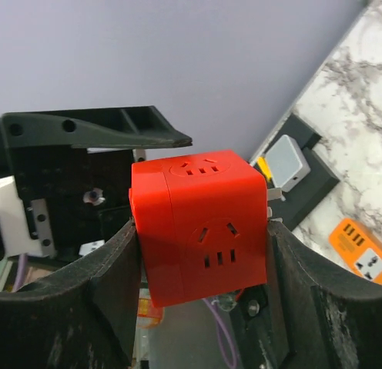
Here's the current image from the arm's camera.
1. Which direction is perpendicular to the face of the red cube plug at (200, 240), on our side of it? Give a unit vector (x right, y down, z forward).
(0.14, 0.35, -0.92)
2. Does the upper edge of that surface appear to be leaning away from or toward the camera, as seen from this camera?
toward
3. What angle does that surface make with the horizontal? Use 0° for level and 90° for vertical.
82 degrees
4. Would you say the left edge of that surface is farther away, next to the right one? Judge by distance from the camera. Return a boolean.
false
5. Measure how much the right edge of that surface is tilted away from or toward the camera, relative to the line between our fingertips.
away by 14 degrees
